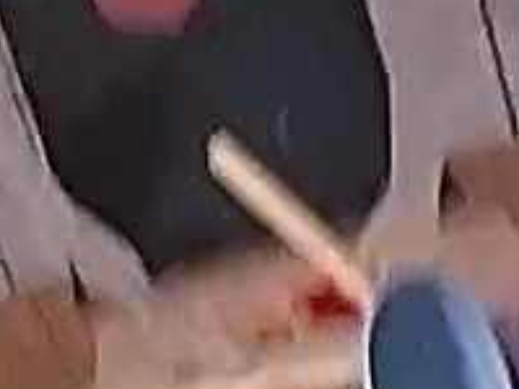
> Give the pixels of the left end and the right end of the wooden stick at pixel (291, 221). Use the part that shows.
(204, 143) and (377, 301)
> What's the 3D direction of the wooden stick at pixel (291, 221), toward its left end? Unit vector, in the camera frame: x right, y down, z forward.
(-0.69, -0.64, 0.34)
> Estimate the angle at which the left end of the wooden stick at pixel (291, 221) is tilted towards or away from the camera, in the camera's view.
18° away
